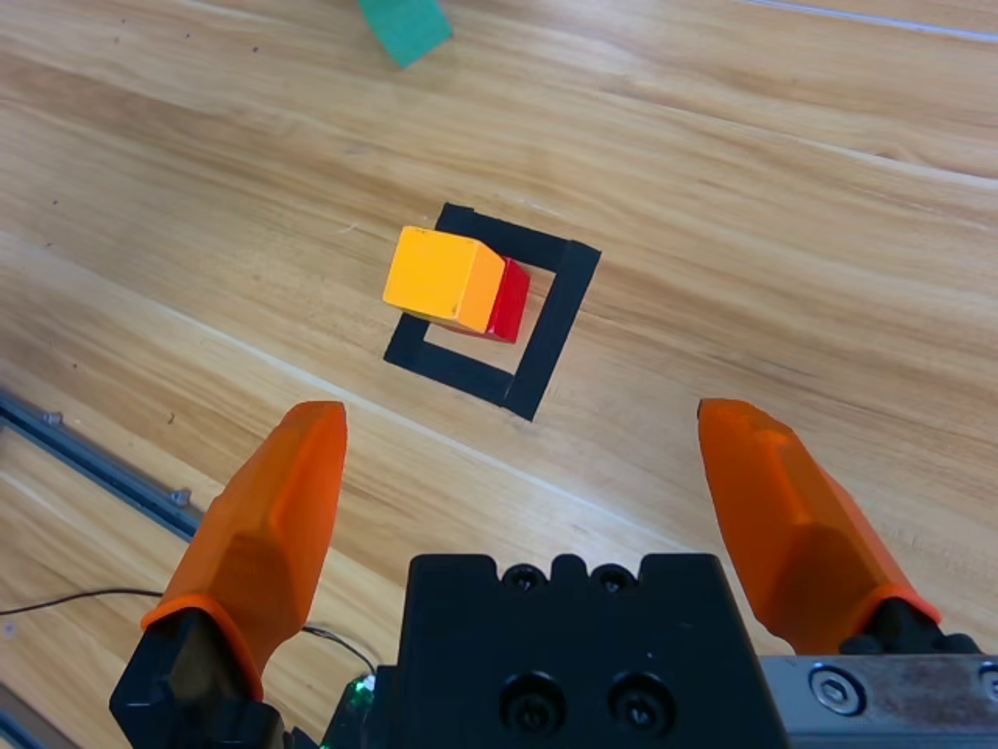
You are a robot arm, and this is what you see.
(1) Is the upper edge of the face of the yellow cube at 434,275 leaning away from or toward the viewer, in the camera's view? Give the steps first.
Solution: Normal (right, down, forward): [-0.32, -0.10, -0.94]
Result: Away
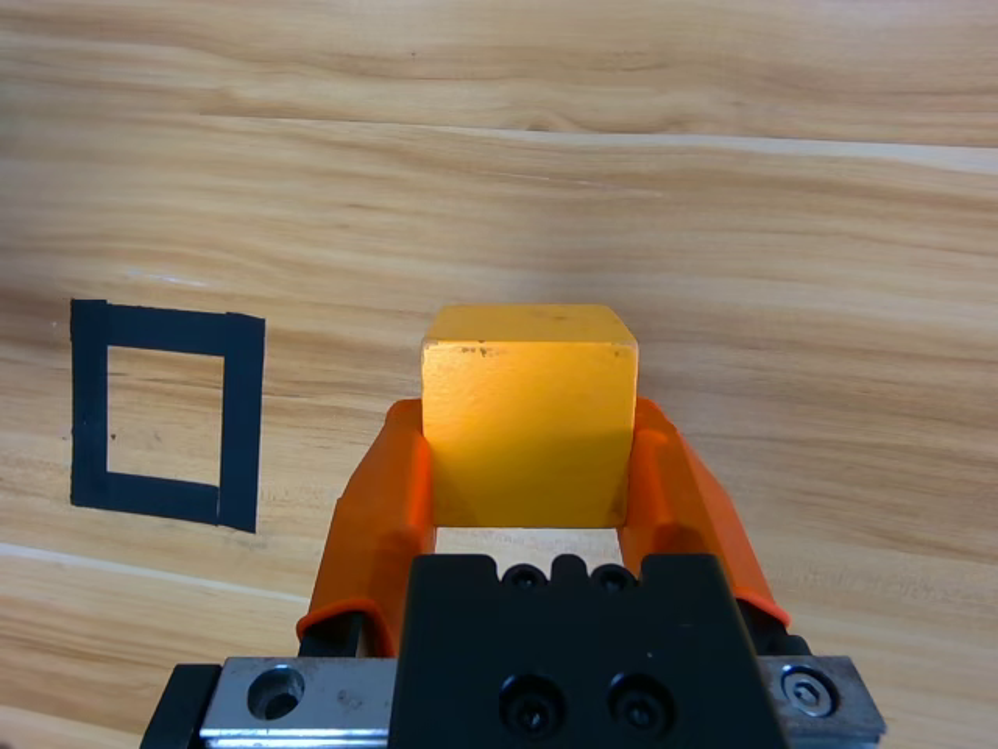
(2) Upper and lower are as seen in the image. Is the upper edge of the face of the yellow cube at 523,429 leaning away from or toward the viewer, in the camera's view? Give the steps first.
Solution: Normal (right, down, forward): [-0.03, 0.25, -0.97]
Result: Toward
